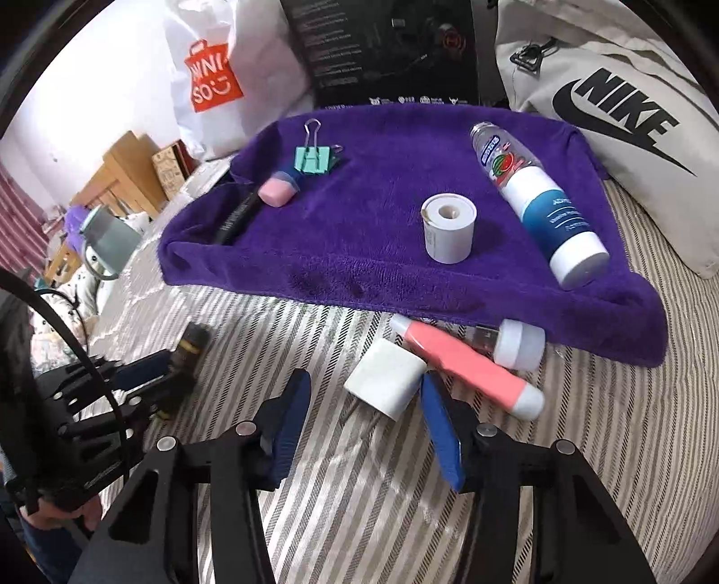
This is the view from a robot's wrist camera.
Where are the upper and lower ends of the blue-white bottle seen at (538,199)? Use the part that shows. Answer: (474,126) and (590,281)
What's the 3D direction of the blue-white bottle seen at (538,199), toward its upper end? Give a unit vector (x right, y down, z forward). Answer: [-0.08, -0.82, 0.56]
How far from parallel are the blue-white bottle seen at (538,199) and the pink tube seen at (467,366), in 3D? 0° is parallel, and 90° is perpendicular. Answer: 44 deg
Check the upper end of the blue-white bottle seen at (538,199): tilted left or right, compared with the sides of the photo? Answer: Left
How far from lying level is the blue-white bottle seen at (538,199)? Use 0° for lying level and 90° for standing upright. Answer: 2 deg
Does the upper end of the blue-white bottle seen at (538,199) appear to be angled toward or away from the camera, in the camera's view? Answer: Away
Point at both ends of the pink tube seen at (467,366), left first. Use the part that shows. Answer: (392,318) and (540,412)
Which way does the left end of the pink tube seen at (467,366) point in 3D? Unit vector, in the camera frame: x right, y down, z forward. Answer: [-0.74, -0.46, 0.49]
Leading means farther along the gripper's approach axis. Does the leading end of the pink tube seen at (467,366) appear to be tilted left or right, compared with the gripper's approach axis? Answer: Left
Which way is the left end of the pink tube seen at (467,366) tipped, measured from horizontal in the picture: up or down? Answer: Up
